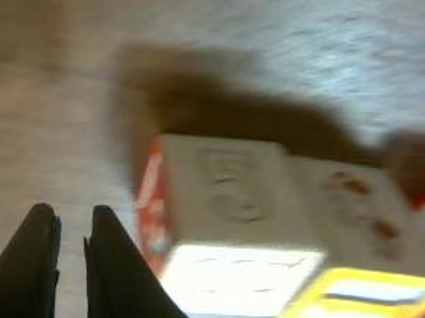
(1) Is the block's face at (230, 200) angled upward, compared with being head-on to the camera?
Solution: yep
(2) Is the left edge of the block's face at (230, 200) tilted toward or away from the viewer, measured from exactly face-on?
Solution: toward
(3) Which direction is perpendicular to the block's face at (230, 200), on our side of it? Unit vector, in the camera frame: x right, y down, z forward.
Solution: x=0.29, y=-0.69, z=-0.66
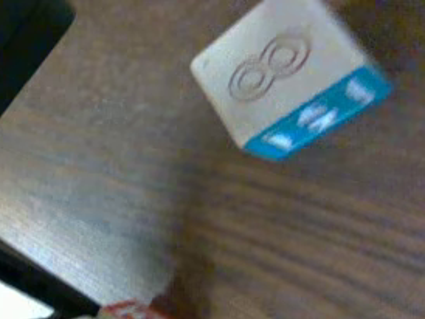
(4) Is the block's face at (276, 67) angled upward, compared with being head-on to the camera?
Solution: yep
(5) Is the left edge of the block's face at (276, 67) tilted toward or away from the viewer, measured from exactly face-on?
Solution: away
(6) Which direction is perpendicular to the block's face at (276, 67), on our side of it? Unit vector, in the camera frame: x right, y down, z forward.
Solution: x=-0.40, y=-0.14, z=-0.91
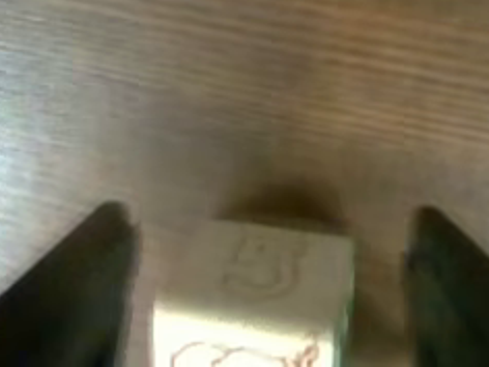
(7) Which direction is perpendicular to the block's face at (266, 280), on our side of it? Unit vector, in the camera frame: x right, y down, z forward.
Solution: x=0.04, y=-0.86, z=-0.52
